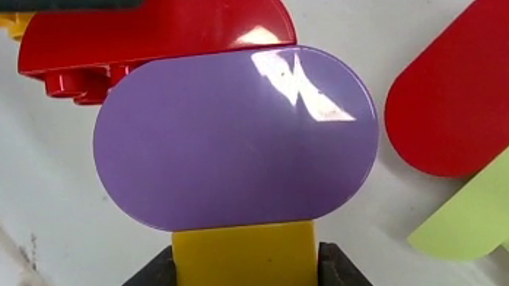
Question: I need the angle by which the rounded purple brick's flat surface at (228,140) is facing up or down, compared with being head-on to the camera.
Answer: Up by 1°

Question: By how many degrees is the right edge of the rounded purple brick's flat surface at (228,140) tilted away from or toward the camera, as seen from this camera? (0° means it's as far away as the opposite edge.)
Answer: Toward the camera by 8°

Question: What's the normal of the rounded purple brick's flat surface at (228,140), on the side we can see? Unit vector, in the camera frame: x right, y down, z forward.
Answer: x=-0.09, y=-0.01, z=-1.00

